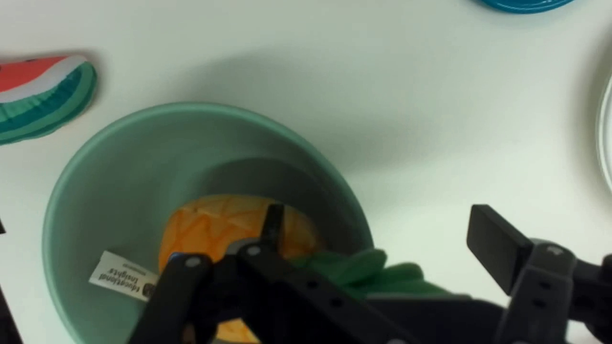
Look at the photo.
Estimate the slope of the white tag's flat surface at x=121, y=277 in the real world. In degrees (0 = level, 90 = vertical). 60 degrees
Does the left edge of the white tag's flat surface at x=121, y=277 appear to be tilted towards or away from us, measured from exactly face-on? towards
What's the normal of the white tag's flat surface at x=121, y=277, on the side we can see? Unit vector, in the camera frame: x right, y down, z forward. x=0.75, y=-0.22, z=-0.62
